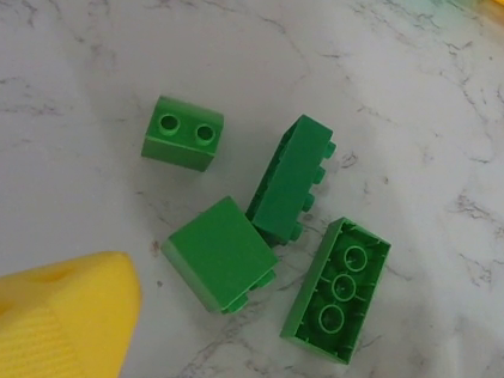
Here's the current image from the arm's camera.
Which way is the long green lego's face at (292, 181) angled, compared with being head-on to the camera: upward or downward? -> Up.
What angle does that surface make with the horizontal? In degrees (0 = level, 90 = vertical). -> 2°.
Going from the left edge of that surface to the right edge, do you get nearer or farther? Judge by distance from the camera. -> Farther.
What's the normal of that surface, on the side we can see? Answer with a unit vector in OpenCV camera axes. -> x=0.23, y=-0.26, z=-0.94
